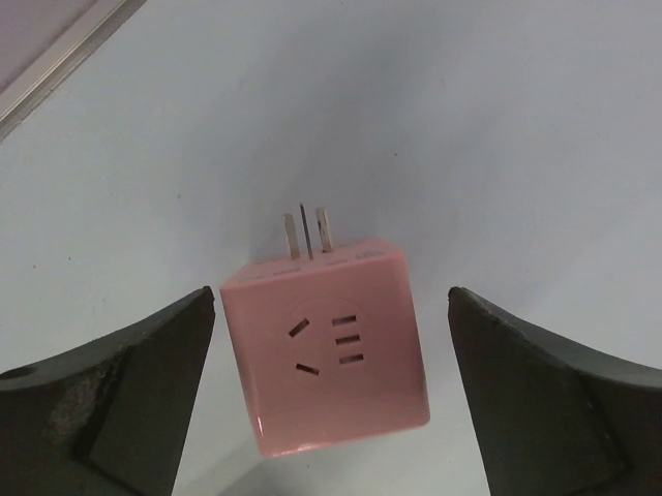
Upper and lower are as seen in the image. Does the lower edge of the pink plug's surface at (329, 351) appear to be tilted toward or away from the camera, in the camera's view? away
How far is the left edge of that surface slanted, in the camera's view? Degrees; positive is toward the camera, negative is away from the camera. 2
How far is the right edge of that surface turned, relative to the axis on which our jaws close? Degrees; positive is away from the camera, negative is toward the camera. 3
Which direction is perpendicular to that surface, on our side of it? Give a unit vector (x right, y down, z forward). x=0.03, y=0.07, z=-1.00
